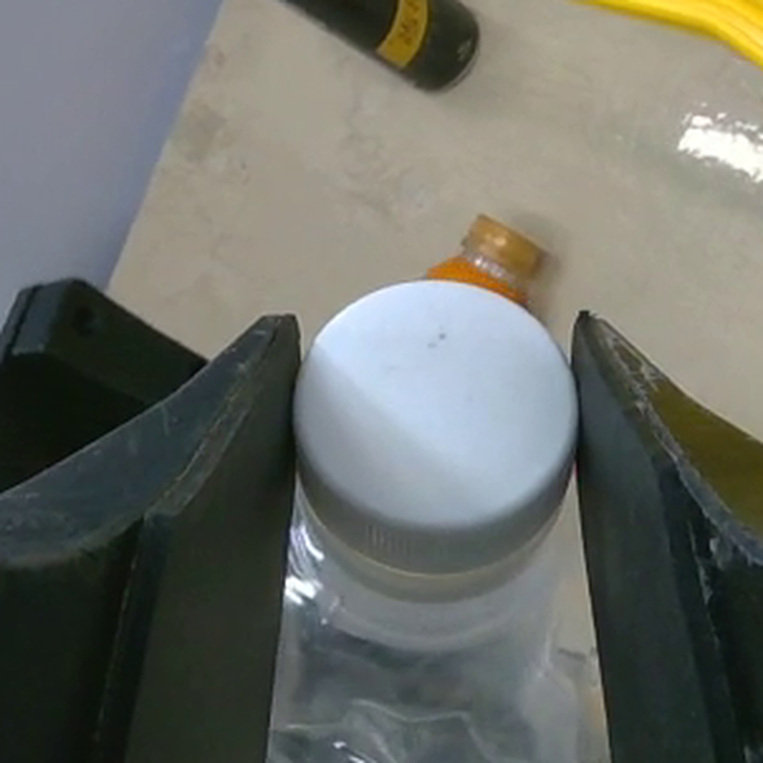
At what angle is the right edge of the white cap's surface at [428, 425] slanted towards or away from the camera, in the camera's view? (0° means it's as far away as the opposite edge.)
away by 3 degrees
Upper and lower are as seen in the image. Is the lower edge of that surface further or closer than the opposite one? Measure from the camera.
closer
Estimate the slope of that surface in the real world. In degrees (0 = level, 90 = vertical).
44 degrees
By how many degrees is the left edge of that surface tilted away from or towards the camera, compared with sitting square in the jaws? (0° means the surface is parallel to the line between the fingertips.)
towards by 4 degrees
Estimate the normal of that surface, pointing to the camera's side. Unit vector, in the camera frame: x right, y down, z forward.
(0.00, -0.45, -0.89)
